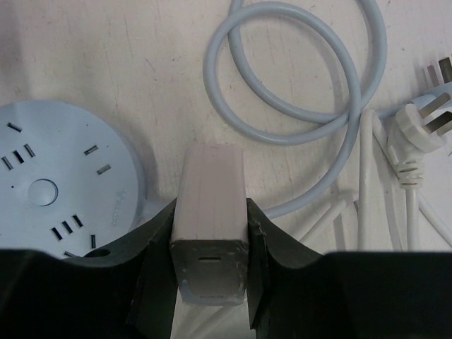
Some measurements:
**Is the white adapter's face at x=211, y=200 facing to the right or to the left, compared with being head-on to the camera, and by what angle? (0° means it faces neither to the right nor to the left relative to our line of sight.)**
Left by 4°.

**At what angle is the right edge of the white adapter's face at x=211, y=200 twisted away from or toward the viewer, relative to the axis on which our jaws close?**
Toward by 1°.

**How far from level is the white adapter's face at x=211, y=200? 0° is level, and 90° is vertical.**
46°.

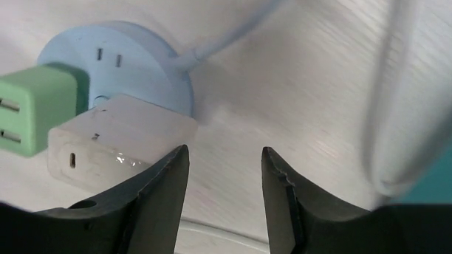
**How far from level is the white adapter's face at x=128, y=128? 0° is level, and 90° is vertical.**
86°.

